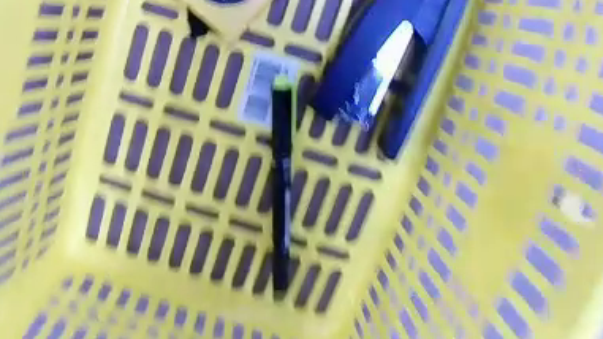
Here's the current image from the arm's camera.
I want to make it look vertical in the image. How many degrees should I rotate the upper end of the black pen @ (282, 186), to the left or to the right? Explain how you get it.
Ends: upper (283, 76); lower (279, 295)
Result: turn it left by 1 degree
